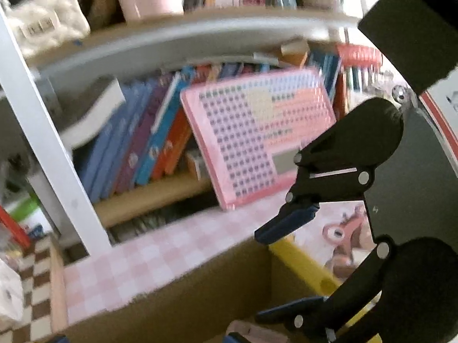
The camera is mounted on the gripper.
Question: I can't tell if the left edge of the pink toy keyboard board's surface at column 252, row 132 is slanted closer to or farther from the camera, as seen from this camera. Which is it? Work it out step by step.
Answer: Normal (right, down, forward): x=0.40, y=-0.05, z=-0.92
Result: Closer.

